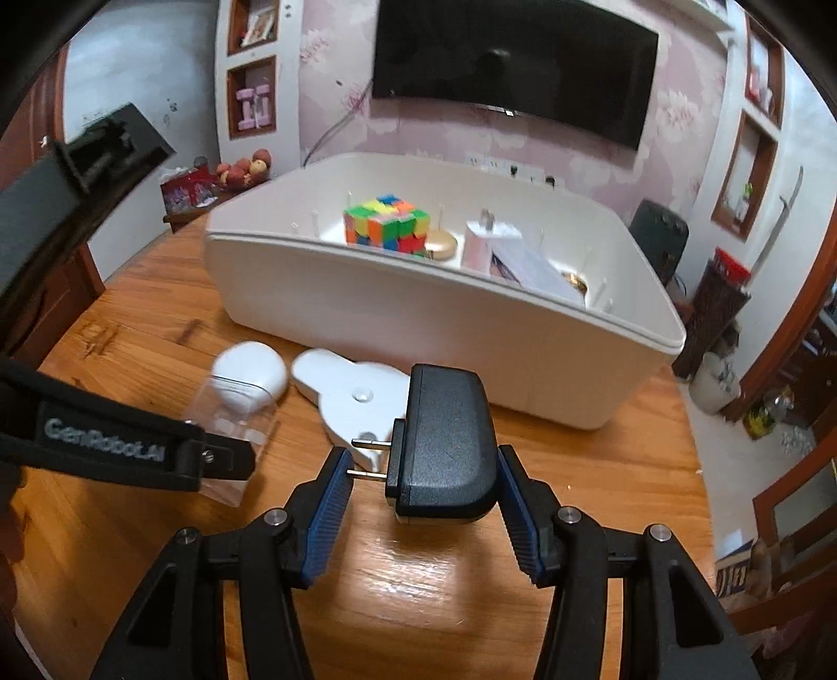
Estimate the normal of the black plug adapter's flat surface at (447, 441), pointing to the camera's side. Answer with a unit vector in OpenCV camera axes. (0.07, -0.77, -0.64)
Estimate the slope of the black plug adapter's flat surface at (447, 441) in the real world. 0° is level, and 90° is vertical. 3 deg
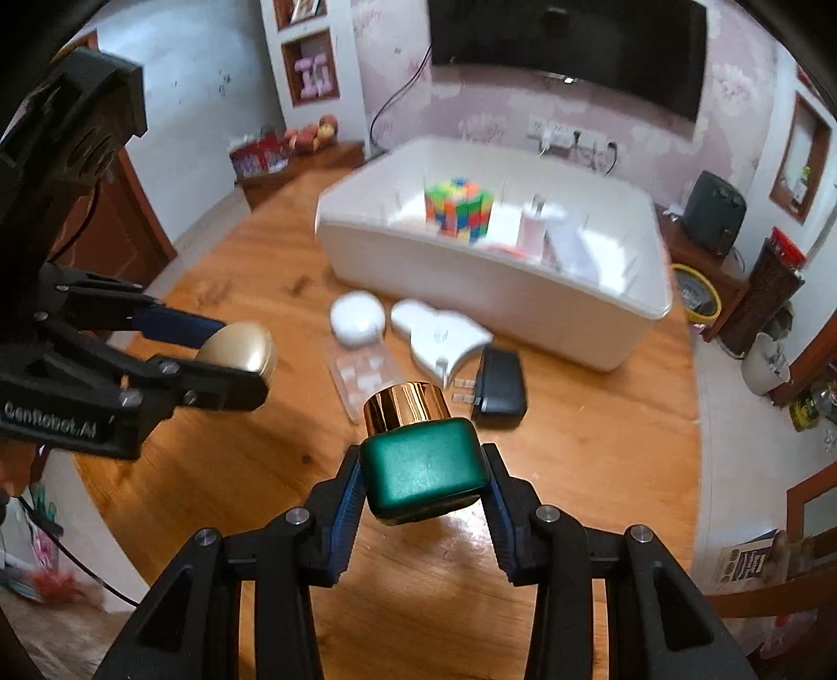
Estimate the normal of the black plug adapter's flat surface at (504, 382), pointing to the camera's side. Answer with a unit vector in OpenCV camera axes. (-0.04, -0.64, -0.77)
